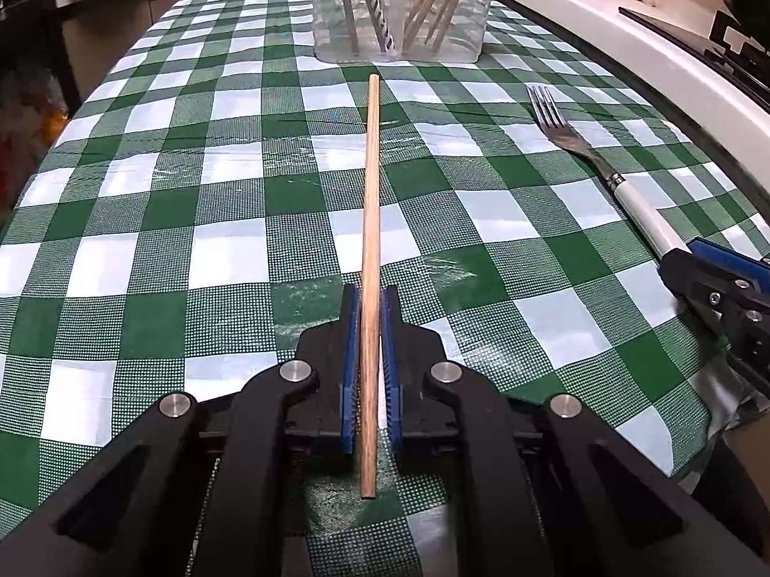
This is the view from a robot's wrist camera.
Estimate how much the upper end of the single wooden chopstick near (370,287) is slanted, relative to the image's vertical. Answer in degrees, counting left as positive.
-1
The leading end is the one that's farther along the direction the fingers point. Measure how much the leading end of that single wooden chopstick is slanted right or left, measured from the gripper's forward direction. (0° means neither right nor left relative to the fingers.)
Right by 1°.
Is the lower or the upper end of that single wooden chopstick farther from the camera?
Upper.
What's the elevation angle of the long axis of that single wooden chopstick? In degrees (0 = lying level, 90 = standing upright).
1°.
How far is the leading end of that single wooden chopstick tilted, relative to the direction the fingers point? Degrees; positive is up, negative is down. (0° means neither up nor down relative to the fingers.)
26
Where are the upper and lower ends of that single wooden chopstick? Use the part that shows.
(374,74) and (367,498)
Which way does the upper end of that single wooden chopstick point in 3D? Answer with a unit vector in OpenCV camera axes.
[-0.01, -0.81, 0.58]
